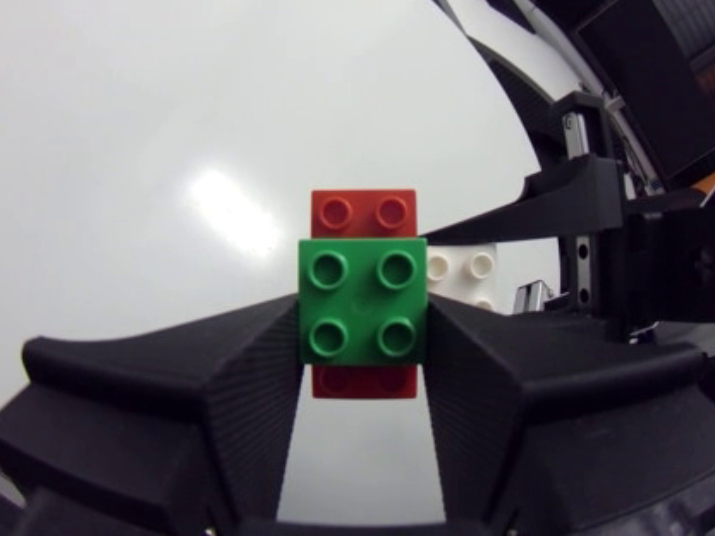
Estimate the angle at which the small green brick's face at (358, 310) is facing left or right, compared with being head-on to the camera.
0 degrees.
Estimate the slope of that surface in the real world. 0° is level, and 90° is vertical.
37 degrees.
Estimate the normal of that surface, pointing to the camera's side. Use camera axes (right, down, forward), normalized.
(0.00, -0.08, -1.00)
